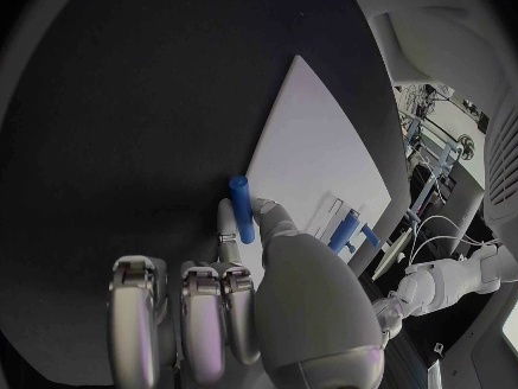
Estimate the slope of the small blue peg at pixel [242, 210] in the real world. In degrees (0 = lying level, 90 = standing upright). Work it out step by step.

Ends: upper [236, 176]; lower [249, 244]
Axis, lower to upper (right, down, forward): x=-0.12, y=-0.85, z=-0.52
Up: x=0.44, y=0.50, z=-0.74
Result: 5°.

